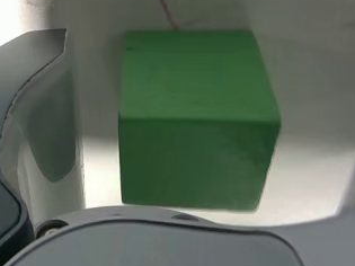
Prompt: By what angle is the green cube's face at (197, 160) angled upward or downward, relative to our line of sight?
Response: 47 deg downward

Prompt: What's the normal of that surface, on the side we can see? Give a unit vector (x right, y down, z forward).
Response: x=0.05, y=0.69, z=-0.72

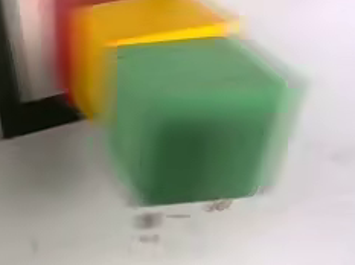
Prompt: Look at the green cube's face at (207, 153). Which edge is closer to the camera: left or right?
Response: The left edge

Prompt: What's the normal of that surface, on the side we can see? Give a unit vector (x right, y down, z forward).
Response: x=0.34, y=0.47, z=-0.81

